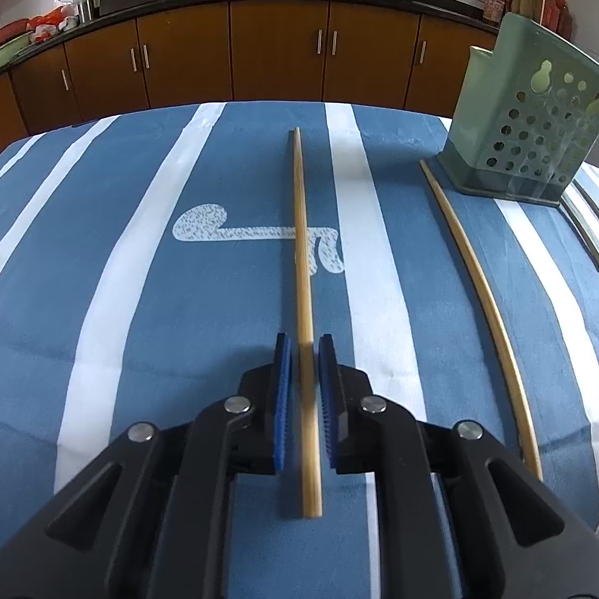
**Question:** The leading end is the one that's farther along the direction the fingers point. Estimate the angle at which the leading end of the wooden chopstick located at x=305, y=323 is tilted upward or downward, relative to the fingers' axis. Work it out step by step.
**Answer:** Ends: upper x=296, y=127; lower x=313, y=518
Axis, lower to upper (right, down, forward): (-0.03, -0.84, 0.55)
Fingers: (0.00, -0.36, 0.93)
Result: 36° up

